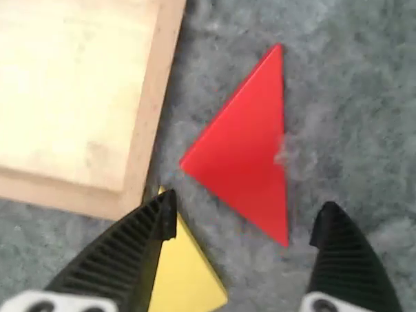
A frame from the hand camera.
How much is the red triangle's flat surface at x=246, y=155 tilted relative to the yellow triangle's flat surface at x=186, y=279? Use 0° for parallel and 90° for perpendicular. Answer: 3 degrees.
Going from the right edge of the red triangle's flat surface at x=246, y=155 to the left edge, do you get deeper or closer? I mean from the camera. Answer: Closer.
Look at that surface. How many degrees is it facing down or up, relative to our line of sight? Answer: Down by 14 degrees.
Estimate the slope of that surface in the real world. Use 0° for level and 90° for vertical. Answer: 1 degree.
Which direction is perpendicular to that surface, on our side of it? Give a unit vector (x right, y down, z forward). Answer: [0.09, 0.23, -0.97]
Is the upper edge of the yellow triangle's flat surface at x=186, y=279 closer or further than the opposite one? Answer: Closer.
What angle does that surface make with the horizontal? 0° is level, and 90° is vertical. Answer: 4 degrees.
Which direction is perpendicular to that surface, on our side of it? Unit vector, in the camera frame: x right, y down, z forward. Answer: [0.04, 0.24, -0.97]
